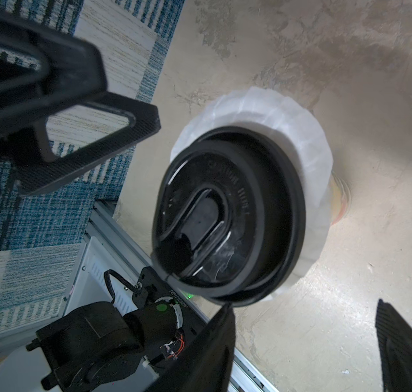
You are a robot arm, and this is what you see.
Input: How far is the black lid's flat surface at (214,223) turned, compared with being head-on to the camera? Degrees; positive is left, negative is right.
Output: 43
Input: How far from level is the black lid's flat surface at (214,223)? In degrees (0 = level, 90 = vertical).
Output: 2 degrees
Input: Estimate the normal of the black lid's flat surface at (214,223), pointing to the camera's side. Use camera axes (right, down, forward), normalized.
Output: (-0.70, -0.06, -0.71)
